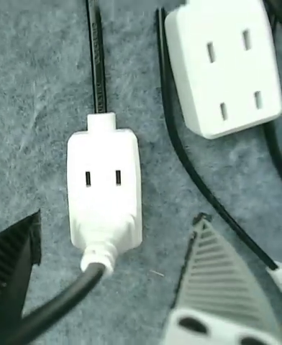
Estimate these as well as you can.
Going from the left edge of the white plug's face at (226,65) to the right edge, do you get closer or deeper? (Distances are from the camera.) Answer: deeper
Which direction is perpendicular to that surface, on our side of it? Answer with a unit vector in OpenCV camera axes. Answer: [0.15, 0.30, -0.94]
